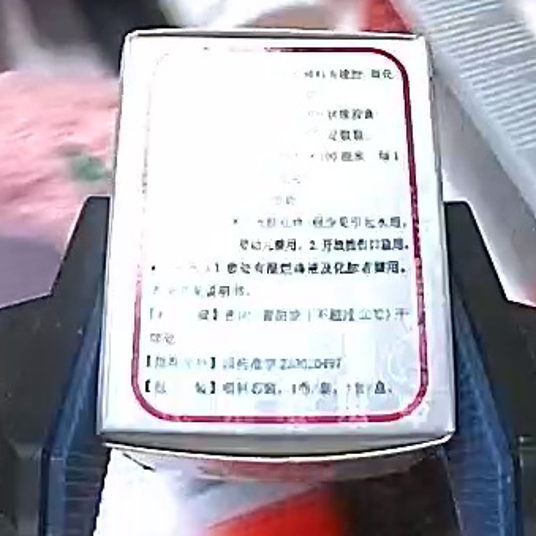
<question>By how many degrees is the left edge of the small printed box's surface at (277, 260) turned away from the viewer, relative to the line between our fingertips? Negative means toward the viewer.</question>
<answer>0</answer>
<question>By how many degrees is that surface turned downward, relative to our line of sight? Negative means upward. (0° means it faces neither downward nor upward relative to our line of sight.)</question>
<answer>-18</answer>
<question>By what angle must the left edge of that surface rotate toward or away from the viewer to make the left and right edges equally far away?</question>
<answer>Turn it away from the viewer by 2 deg</answer>
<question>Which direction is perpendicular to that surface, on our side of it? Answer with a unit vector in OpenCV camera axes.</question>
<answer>(0.02, -0.31, -0.95)</answer>
